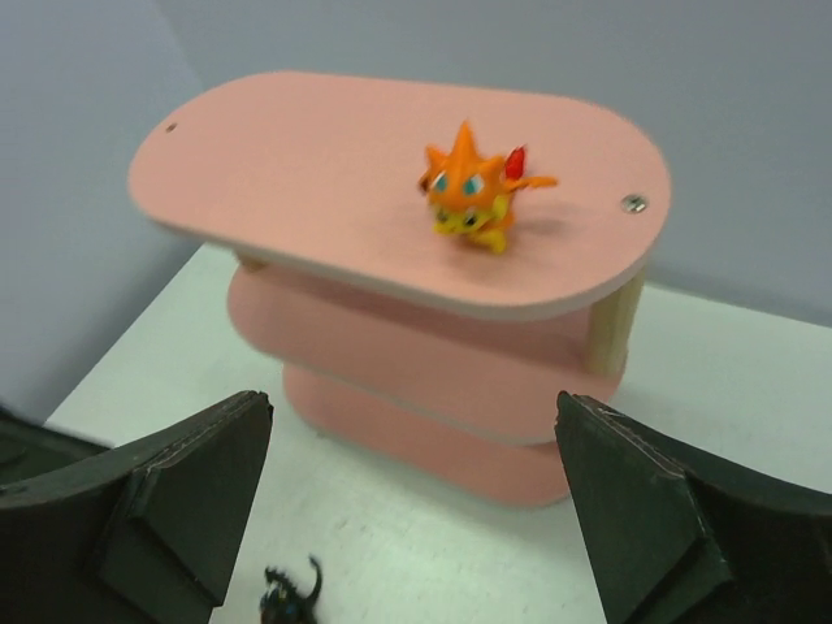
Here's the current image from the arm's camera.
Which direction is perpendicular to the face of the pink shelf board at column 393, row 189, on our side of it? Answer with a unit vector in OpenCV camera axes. [-0.18, -0.57, -0.80]
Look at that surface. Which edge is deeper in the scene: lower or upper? the upper edge
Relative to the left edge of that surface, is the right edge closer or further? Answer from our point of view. closer
